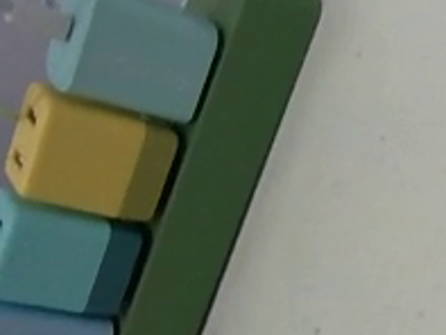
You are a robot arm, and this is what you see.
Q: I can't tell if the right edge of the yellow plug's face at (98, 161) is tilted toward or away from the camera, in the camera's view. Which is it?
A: away
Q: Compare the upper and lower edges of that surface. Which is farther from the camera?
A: lower
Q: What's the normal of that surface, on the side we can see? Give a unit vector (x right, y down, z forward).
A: (0.27, 0.38, -0.88)
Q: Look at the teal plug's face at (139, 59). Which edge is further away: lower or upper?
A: lower
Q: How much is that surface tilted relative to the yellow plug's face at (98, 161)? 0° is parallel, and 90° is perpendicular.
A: 1 degree
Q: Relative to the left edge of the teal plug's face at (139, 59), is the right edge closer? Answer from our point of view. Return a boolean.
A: false
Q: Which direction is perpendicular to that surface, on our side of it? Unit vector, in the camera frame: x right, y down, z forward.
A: (0.30, 0.37, -0.88)
